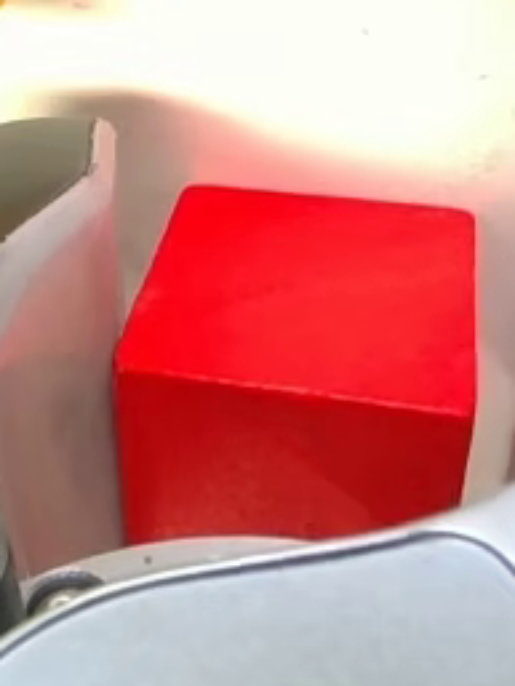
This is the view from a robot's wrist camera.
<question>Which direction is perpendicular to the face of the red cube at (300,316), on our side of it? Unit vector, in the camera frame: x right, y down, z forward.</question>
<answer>[0.03, -0.75, -0.66]</answer>
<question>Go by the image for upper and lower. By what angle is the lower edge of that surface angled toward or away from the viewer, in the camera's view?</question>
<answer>50° toward the viewer</answer>
